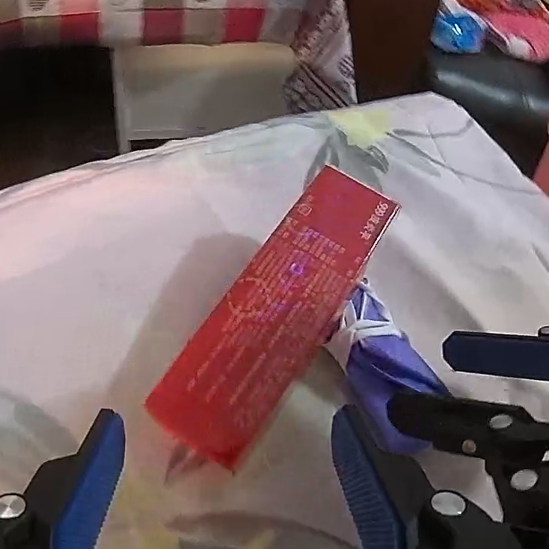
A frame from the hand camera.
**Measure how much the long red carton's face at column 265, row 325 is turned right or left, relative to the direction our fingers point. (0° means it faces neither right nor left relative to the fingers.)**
Left by 1°.

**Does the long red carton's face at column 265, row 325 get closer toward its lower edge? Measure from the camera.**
Yep.

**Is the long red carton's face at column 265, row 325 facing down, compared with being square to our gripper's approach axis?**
Nope.

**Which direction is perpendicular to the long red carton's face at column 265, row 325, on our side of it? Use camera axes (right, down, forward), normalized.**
[0.09, -0.43, -0.90]

